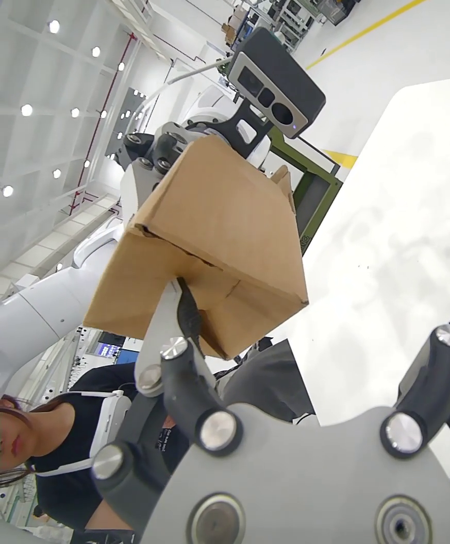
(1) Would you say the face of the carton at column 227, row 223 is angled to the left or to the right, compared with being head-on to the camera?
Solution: Right.
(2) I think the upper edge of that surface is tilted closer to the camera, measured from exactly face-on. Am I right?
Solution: No.
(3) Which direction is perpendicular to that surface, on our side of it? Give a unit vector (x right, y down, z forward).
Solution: x=0.54, y=-0.52, z=-0.67
